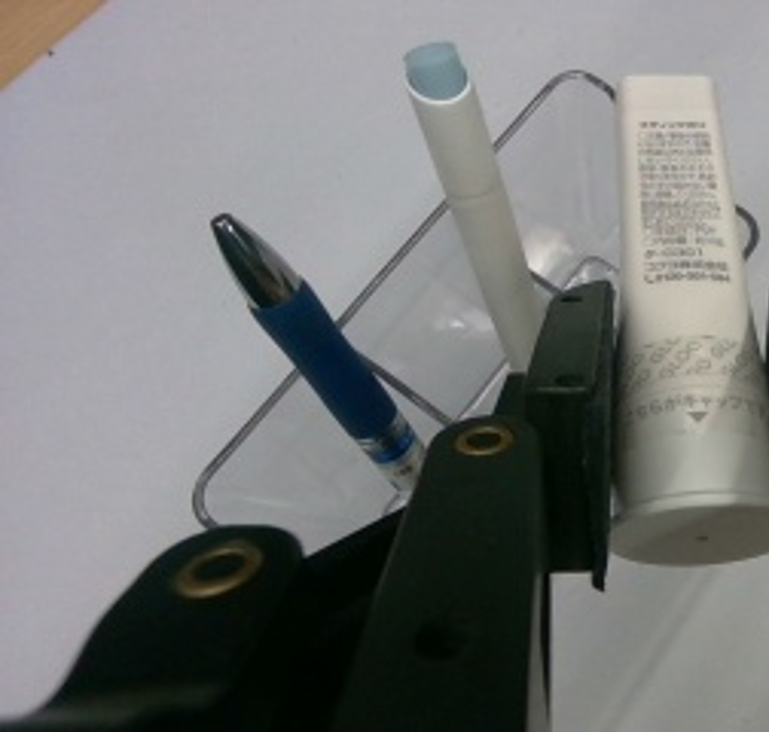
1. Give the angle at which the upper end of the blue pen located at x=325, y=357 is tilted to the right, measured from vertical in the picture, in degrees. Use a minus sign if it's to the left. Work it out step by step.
Ends: upper x=219, y=215; lower x=420, y=483
Result: -37
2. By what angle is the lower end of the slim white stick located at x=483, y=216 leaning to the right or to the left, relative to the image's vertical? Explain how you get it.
Ends: lower x=533, y=367; upper x=426, y=44
Result: Right by 18°.
